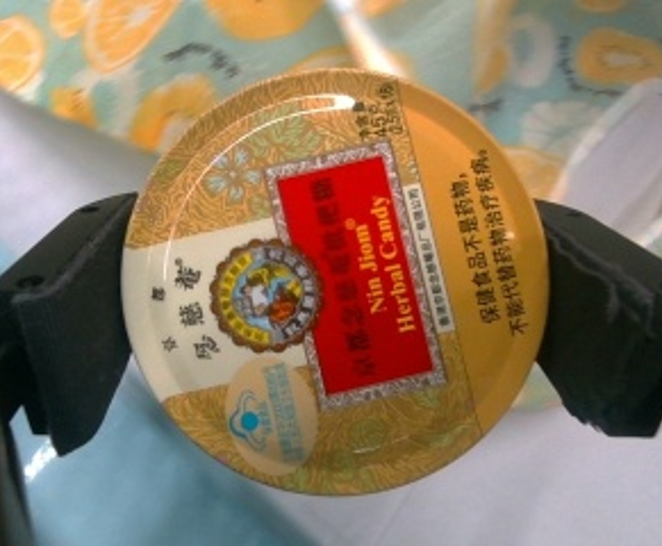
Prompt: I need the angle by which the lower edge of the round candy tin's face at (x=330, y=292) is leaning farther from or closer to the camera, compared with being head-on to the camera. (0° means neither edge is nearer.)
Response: 0°

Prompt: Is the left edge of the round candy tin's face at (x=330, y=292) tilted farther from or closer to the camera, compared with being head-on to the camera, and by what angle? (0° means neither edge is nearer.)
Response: Closer to the camera by 4°

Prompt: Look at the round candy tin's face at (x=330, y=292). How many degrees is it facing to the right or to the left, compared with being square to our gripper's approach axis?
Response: To the left by 1°

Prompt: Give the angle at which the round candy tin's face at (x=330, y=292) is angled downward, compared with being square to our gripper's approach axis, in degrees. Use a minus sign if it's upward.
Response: -20

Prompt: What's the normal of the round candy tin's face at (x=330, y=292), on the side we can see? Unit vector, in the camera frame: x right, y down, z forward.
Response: [0.07, -0.04, -1.00]

